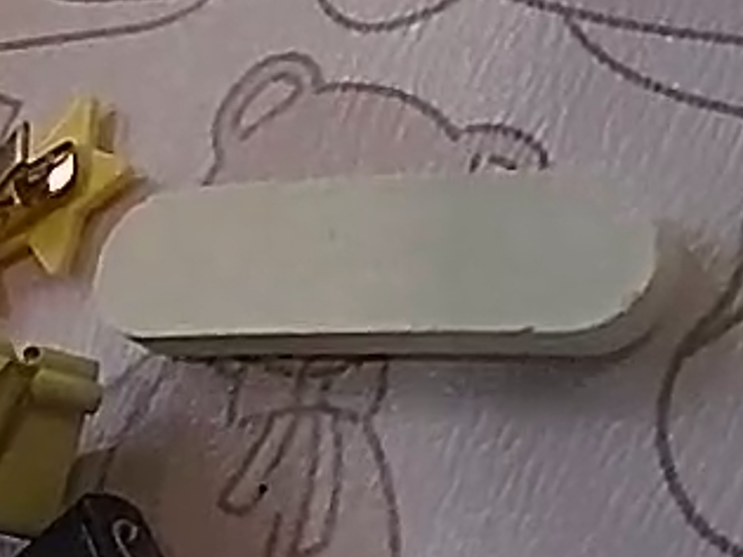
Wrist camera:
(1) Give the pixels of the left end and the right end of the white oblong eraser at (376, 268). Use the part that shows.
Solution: (96, 276) and (659, 273)
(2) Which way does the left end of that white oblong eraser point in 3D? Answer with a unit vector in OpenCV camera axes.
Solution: [-0.87, -0.02, 0.49]
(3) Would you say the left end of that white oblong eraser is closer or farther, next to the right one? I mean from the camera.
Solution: farther
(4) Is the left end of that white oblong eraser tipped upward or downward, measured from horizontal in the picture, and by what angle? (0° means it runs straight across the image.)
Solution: 0°
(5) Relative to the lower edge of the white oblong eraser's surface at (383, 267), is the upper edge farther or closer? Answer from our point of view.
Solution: farther
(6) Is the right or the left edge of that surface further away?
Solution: the left edge
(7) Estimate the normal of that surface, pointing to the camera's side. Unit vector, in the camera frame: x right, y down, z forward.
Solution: [-0.44, -0.41, -0.80]
